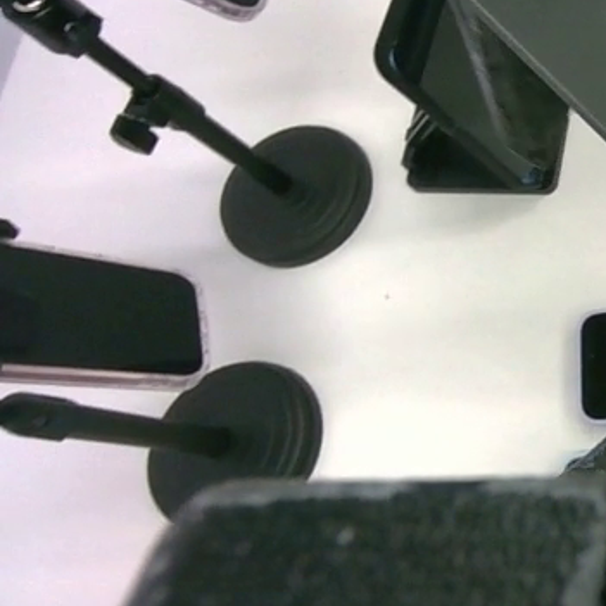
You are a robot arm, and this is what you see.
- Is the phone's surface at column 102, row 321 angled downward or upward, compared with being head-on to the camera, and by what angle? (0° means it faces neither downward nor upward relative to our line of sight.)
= 39° up
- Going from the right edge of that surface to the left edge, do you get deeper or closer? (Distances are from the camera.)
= closer
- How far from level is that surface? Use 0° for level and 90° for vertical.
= 65°
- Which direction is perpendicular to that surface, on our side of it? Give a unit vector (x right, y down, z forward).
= [0.45, -0.61, -0.66]
